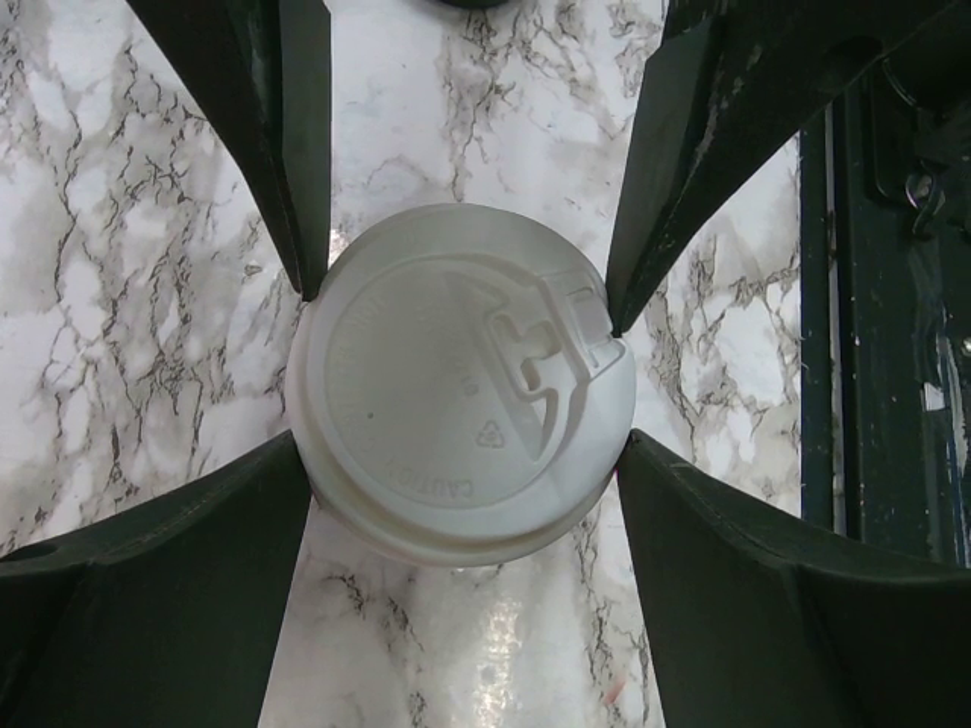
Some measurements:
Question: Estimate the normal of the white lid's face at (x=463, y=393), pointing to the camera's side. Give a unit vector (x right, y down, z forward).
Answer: x=0.13, y=-0.26, z=-0.96

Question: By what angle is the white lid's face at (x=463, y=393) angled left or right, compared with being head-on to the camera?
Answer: Right by 5°

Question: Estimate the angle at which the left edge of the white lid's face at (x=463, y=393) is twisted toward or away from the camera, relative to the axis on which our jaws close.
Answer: Toward by 8°

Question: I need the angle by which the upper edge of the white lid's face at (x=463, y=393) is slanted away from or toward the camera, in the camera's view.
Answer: Away by 13°

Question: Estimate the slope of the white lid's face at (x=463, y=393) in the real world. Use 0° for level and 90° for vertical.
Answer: 8°

